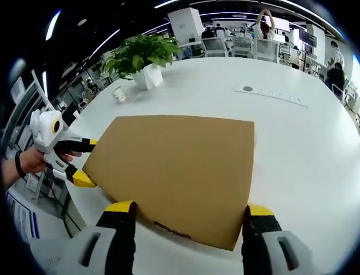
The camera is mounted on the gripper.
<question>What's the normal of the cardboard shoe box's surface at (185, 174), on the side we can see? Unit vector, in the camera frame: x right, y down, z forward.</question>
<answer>(-0.28, -0.65, -0.71)</answer>
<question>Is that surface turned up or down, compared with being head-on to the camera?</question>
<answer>up</answer>
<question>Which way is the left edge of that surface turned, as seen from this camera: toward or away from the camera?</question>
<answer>away</answer>
